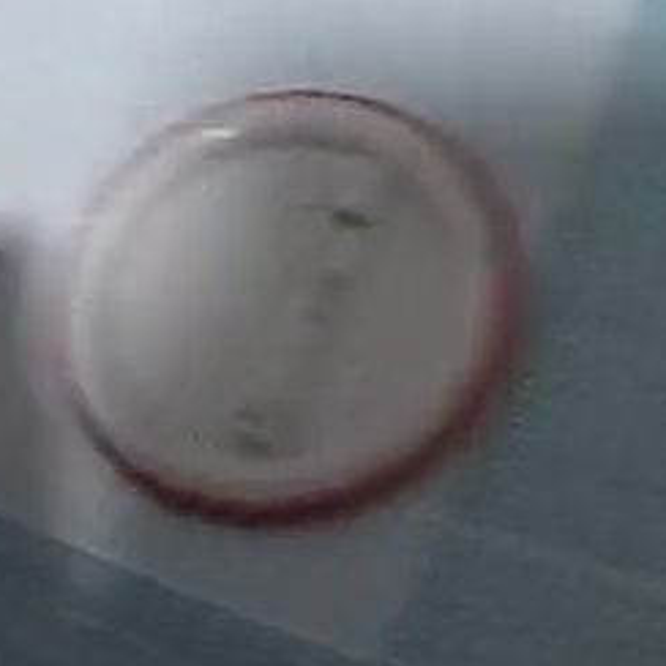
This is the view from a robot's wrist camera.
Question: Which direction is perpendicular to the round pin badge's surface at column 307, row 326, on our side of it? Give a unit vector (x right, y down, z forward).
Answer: [-0.25, -0.37, -0.89]

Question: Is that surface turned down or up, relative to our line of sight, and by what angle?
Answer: Up by 23°.

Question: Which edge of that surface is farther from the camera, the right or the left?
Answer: Left.

